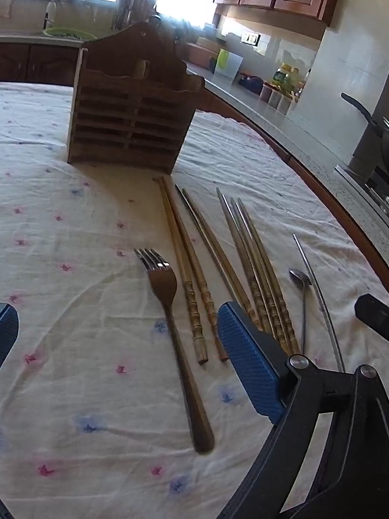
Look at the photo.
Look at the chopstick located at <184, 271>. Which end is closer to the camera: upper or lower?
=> The lower end
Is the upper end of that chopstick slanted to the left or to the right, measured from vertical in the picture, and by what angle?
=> To the left by 13 deg
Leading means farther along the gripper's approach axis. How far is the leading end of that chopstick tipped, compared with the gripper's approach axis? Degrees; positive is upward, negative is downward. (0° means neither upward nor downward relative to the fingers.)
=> 27
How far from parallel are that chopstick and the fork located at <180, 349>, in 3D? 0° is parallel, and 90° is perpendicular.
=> 7 deg
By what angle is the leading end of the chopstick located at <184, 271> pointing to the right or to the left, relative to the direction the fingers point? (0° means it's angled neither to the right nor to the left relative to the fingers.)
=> To the left by 1 deg
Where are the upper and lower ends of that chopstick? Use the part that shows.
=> <160, 178> and <203, 364>
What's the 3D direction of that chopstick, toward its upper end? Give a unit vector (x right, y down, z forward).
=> (-0.22, -0.75, 0.63)
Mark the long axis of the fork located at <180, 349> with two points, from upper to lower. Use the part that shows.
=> <151, 244> and <204, 453>
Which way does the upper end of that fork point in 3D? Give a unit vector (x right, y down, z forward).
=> (-0.31, -0.77, 0.55)
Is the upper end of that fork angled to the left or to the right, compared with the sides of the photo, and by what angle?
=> To the left by 14 deg
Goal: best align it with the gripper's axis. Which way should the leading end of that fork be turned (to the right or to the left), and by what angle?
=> Turn it to the right by 8 deg
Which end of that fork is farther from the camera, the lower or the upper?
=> The upper end
